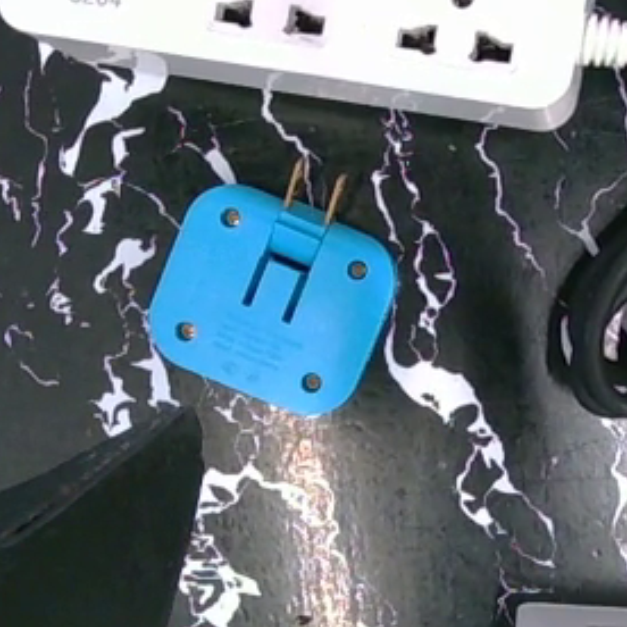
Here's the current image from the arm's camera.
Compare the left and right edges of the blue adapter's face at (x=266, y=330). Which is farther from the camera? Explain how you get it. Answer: Normal (right, down, forward): x=-0.15, y=0.05, z=-0.99
Result: Left.
